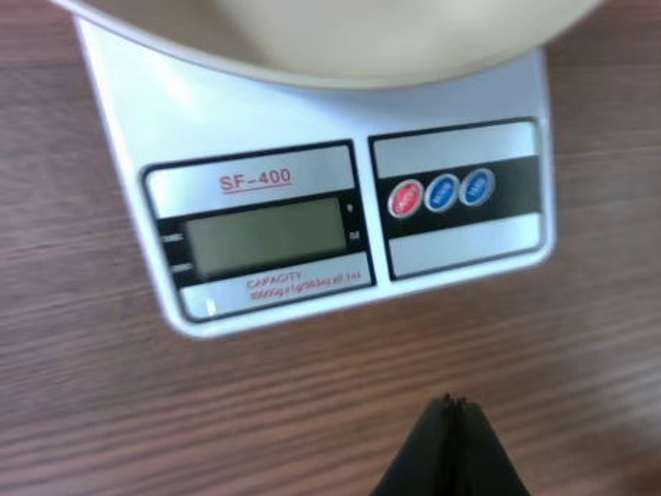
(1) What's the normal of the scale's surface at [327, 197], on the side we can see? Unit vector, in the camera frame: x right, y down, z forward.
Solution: [0.06, 0.22, -0.97]
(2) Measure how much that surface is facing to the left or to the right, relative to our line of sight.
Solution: 3° to the right.
